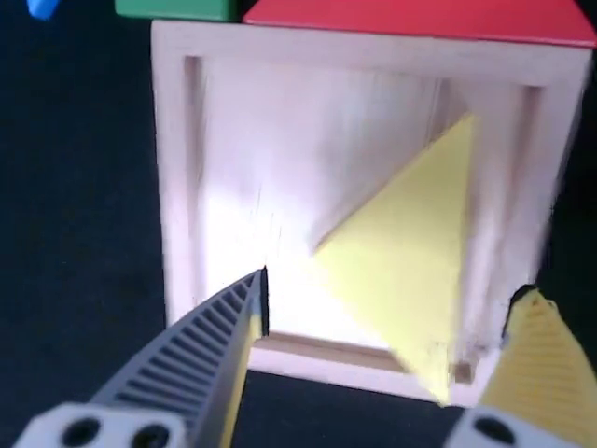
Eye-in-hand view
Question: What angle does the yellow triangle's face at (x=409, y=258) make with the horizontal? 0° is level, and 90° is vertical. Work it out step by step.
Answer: Normal (right, down, forward): (-0.21, 0.32, -0.92)
Up: (-0.18, 0.34, -0.92)
Result: 2 degrees.

